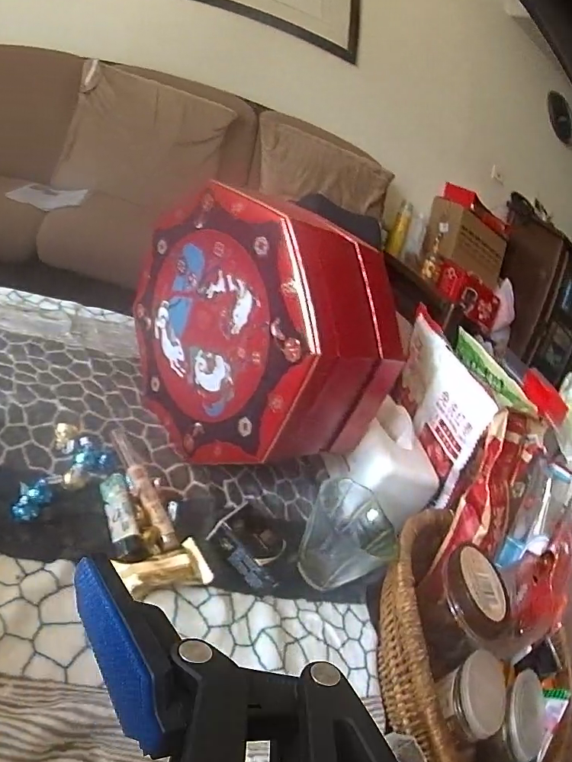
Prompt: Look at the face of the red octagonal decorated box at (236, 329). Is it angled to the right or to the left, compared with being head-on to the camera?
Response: To the left

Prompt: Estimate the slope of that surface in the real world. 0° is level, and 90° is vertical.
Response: 90 degrees

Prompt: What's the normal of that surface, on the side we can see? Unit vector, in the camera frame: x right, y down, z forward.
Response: (-0.65, 0.01, -0.76)

